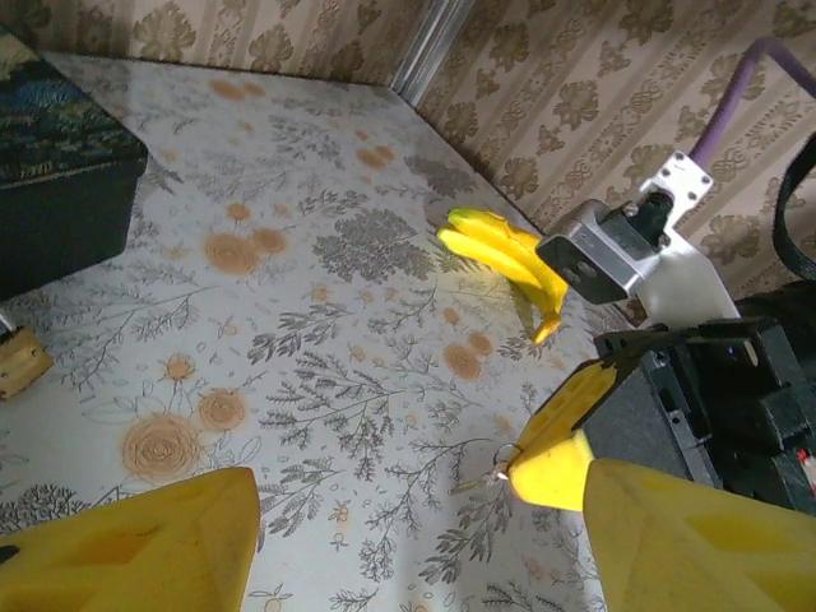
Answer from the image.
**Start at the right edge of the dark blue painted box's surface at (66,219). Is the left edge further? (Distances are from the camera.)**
Nope.

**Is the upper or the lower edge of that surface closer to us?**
Upper.

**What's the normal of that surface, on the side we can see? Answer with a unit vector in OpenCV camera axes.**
x=0.76, y=0.65, z=-0.03

